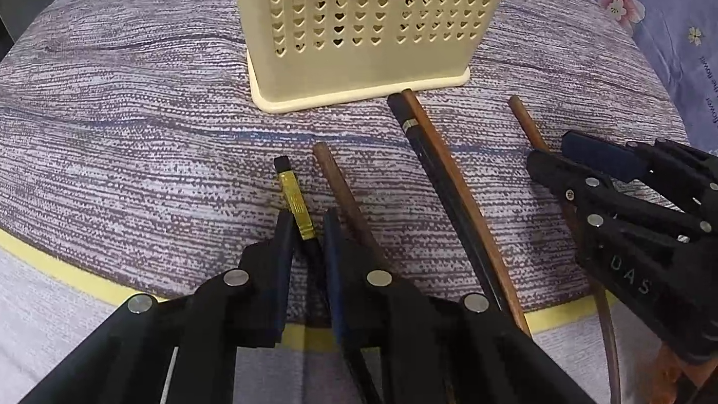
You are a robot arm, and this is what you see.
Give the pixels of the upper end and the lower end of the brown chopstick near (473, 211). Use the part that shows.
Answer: (404, 90) and (526, 337)
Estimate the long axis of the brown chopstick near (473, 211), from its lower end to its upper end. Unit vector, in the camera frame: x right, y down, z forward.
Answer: (-0.37, -0.88, 0.30)
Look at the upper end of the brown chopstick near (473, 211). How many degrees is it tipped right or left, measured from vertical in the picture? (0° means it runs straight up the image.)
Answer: 26 deg left.
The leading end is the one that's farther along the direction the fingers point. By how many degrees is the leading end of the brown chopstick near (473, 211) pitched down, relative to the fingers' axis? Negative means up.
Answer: -41
